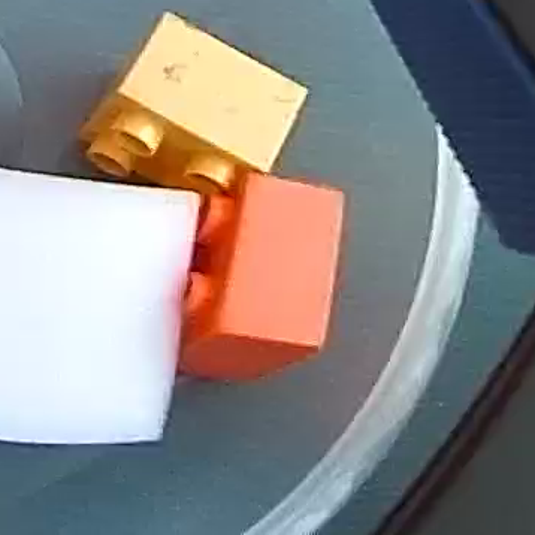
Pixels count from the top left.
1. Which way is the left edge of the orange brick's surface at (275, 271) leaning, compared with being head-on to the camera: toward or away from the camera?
toward
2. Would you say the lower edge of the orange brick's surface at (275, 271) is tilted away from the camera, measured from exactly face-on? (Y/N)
N
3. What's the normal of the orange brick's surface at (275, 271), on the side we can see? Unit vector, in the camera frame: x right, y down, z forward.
(0.39, -0.26, -0.88)
